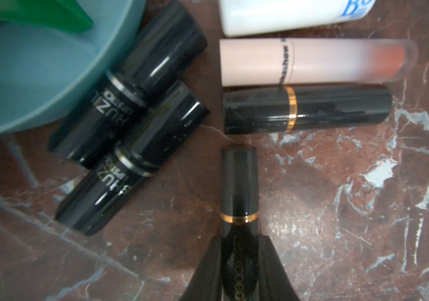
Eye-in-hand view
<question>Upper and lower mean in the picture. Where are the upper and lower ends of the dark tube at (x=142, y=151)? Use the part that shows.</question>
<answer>(x=195, y=96) and (x=69, y=227)</answer>
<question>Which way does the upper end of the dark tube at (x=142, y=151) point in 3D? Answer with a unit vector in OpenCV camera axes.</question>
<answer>(0.71, -0.70, -0.10)</answer>
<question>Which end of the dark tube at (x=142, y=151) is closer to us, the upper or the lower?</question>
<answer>The upper end.</answer>
